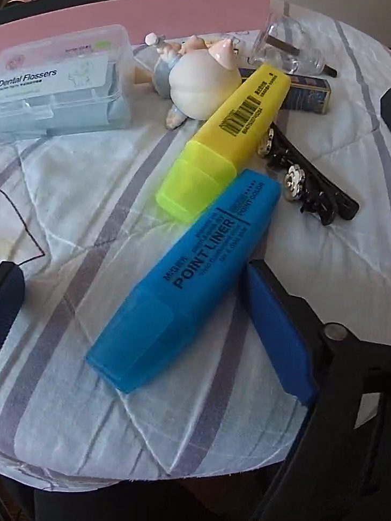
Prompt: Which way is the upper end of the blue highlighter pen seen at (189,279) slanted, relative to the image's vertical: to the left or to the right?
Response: right

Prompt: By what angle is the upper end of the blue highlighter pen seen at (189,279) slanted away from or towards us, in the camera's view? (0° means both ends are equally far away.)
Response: 29 degrees away

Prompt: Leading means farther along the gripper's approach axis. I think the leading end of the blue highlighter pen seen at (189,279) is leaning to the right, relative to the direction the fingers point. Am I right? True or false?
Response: true

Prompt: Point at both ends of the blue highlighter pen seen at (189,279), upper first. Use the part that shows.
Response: (265,173) and (104,378)

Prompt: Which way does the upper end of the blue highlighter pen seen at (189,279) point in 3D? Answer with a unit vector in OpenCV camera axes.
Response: [0.54, -0.70, 0.47]

